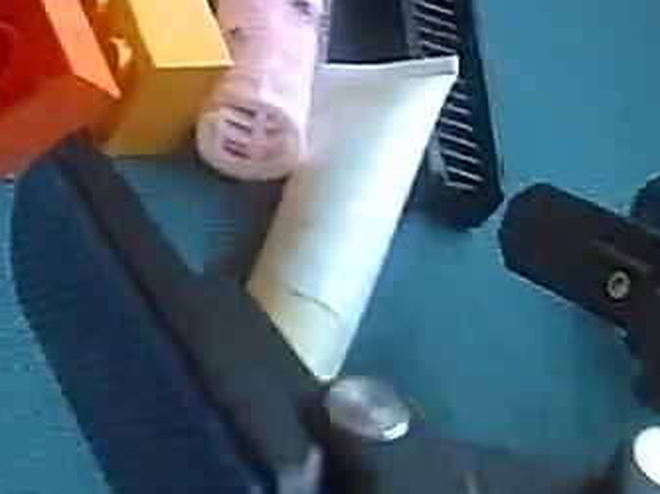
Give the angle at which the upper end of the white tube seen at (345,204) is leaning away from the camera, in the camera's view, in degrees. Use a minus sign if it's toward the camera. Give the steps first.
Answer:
Ends: upper (397,41); lower (282,364)
Axis, lower to upper (right, down, forward): (0.23, -0.66, 0.72)
Result: 49
